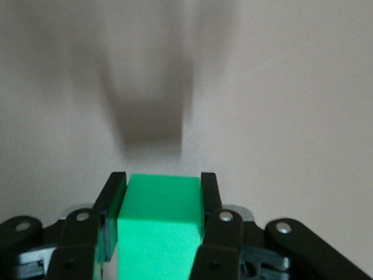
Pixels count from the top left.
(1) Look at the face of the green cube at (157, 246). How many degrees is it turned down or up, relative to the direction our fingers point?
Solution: down by 6°
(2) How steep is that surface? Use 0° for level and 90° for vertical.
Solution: 9°
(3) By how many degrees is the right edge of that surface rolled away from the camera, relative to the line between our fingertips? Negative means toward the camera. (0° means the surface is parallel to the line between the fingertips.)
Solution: 0
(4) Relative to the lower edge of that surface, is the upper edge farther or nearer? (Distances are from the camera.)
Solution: nearer
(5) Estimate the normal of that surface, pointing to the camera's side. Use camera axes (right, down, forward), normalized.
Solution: [0.01, 0.36, -0.93]
